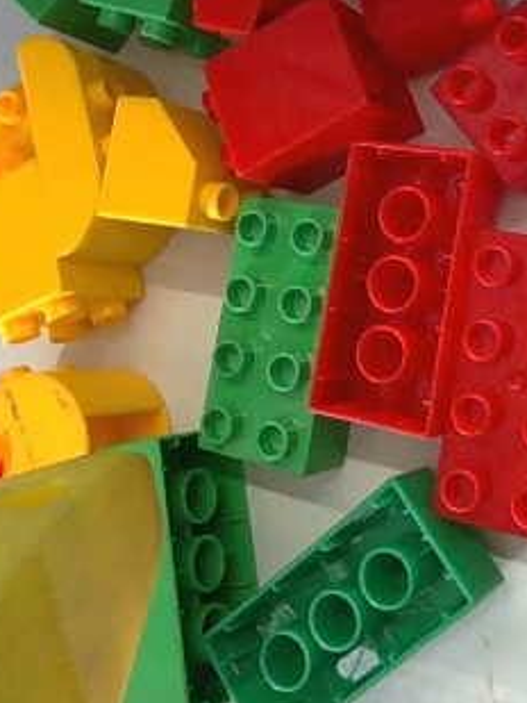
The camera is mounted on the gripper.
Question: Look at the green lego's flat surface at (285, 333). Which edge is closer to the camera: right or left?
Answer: right

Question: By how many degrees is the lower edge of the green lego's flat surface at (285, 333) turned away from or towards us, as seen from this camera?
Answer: 0°

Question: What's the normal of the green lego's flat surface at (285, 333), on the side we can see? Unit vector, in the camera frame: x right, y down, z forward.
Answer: [-0.56, 0.02, -0.83]

